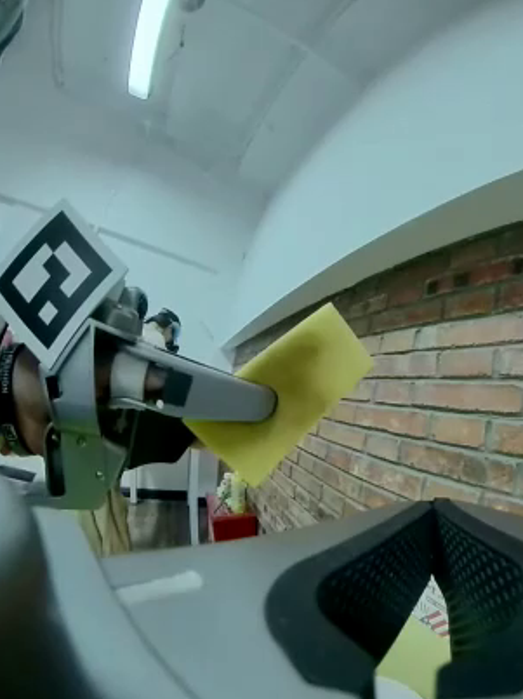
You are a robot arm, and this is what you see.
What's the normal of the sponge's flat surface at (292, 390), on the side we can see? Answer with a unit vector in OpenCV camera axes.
(0.00, -0.23, -0.97)

